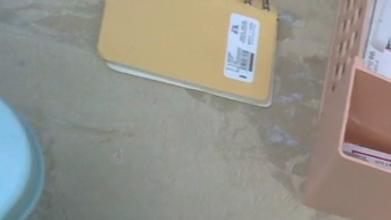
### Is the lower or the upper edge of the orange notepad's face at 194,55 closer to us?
The lower edge

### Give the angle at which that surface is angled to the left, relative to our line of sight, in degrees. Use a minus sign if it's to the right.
-3

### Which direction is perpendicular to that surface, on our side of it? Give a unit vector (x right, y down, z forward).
x=0.03, y=-0.42, z=-0.91

